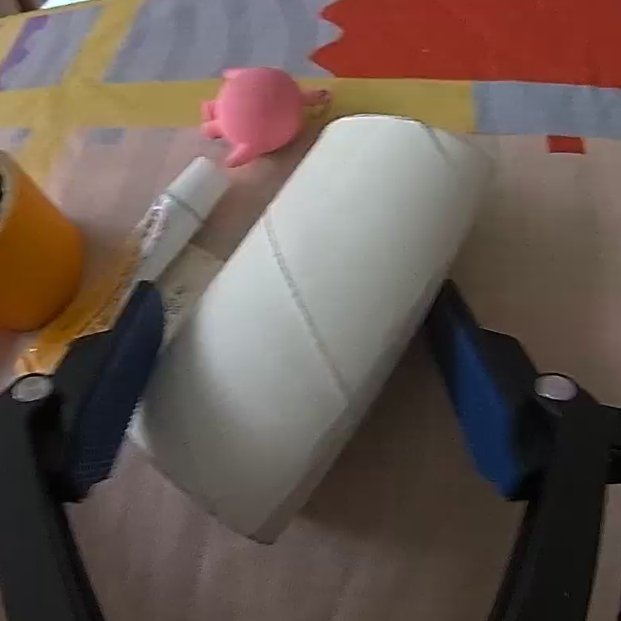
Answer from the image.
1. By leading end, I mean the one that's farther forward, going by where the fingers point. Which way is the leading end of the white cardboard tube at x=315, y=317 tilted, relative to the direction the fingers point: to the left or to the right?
to the right
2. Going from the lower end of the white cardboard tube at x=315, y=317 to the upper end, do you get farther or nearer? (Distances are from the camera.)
farther
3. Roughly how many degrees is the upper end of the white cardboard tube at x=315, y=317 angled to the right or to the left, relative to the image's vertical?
31 degrees to the right
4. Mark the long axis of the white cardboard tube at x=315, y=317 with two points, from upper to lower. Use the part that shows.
x=427, y=119 and x=193, y=505
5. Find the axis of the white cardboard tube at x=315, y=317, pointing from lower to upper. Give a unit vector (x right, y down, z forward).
(0.50, -0.83, 0.25)
